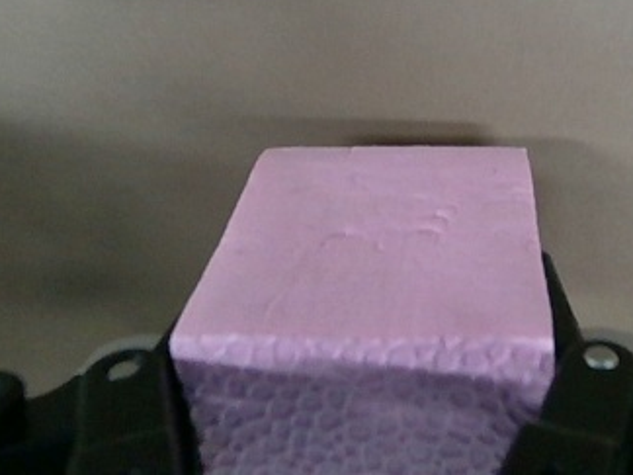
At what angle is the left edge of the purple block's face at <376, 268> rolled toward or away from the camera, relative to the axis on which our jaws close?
1° away

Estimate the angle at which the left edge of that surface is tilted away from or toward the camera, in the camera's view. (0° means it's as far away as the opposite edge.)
7° away

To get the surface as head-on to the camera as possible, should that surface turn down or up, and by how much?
turn it 55° down

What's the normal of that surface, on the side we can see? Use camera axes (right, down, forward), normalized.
(-0.10, -0.84, -0.54)

